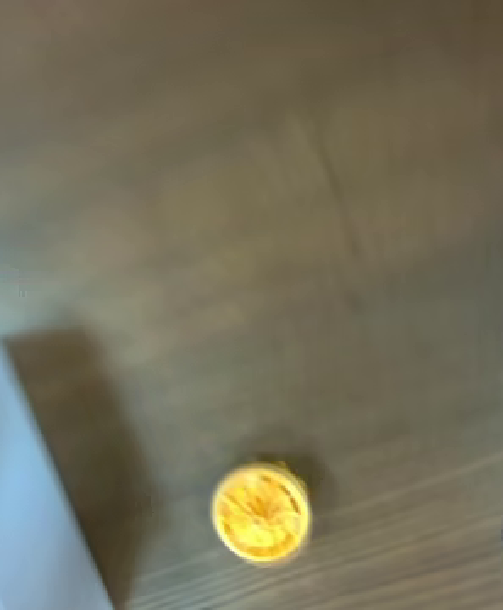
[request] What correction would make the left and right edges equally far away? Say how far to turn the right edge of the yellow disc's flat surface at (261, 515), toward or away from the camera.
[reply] Turn it 7 deg away from the camera.
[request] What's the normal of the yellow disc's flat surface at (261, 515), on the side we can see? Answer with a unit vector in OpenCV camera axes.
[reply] (-0.14, -0.05, -0.99)
